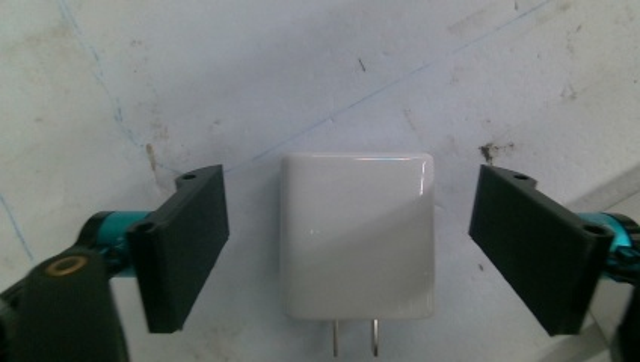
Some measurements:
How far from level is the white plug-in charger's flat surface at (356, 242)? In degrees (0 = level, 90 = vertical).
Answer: 2 degrees
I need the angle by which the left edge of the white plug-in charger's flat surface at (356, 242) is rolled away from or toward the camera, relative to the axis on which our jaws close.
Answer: 0 degrees
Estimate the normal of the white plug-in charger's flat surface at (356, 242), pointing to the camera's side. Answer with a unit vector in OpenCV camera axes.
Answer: x=-0.01, y=-0.01, z=-1.00
